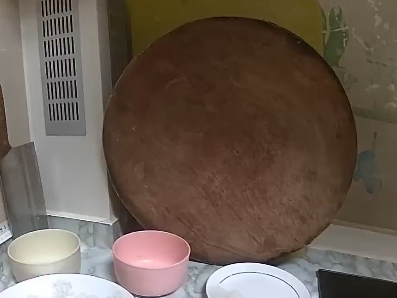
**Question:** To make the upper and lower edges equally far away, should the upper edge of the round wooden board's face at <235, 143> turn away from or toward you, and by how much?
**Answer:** turn it away from me by 13°

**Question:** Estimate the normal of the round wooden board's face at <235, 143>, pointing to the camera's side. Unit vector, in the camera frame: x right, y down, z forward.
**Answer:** x=-0.10, y=0.24, z=-0.96

